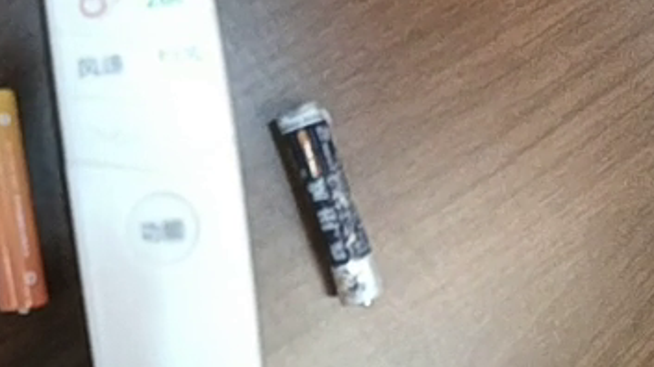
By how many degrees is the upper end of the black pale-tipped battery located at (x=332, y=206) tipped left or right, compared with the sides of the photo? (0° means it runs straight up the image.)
left by 20 degrees

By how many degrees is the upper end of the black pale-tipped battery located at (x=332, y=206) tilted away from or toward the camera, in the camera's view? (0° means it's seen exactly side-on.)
toward by 6 degrees

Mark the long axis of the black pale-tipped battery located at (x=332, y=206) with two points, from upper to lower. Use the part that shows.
(x=295, y=109) and (x=366, y=305)

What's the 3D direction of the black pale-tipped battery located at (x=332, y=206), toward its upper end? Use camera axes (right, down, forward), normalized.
(-0.35, -0.93, -0.07)

